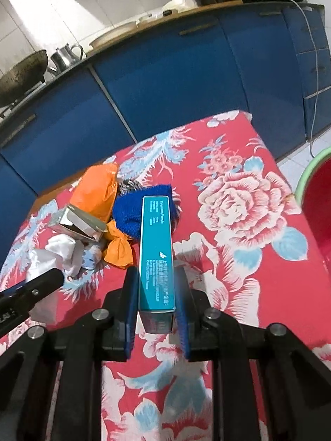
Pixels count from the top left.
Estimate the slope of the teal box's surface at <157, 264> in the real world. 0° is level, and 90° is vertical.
22 degrees
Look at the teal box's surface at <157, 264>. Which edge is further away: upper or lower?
The upper edge
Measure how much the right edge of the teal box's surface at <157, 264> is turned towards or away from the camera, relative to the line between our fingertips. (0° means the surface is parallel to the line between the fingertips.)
4 degrees towards the camera
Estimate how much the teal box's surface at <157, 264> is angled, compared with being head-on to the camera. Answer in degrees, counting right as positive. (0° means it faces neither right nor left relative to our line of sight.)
-4
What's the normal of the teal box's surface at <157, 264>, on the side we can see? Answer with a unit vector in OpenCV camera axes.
[-0.04, -0.69, -0.73]
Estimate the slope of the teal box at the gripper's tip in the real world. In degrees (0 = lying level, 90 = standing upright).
0 degrees
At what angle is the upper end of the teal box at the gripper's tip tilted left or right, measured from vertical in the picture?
1 degree left
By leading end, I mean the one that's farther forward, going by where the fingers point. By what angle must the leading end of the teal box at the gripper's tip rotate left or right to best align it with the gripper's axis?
Turn it 1 degree right
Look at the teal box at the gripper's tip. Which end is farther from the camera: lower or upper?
The upper end
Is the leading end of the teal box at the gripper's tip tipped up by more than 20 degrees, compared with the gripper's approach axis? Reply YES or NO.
YES
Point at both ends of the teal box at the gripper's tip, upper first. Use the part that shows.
<155, 185> and <157, 334>
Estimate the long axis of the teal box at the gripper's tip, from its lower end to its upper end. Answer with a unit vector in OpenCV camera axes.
[-0.04, -0.73, 0.68]
